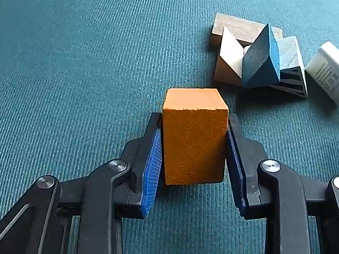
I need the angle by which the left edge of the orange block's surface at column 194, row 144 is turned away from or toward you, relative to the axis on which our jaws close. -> 0 degrees
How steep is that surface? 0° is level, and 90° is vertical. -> 45 degrees
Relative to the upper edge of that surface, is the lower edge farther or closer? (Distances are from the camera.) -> farther
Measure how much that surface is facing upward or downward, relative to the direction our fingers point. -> up by 11 degrees
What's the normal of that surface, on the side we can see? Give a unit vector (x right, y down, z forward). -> (-0.08, 0.36, -0.93)
